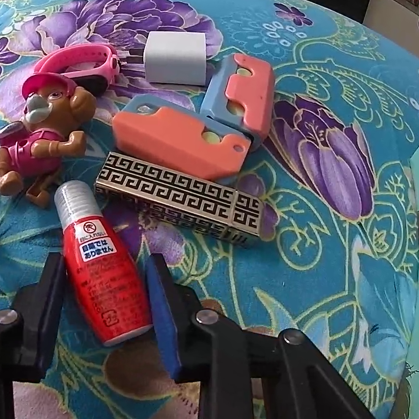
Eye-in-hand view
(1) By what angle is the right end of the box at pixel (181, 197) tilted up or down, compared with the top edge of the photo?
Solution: 22° down
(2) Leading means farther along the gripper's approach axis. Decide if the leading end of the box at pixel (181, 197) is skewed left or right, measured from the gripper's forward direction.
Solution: Left
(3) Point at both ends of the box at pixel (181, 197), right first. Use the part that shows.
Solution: (261, 230) and (101, 165)
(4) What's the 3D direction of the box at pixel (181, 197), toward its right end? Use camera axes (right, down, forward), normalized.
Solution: [0.93, 0.37, 0.05]
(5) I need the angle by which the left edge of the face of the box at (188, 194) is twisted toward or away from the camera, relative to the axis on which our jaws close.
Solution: 6° away
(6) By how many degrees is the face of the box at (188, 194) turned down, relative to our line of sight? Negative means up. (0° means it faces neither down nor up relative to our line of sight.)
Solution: -32
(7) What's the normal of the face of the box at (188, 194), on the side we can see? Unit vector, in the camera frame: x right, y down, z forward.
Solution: [0.21, -0.48, -0.85]
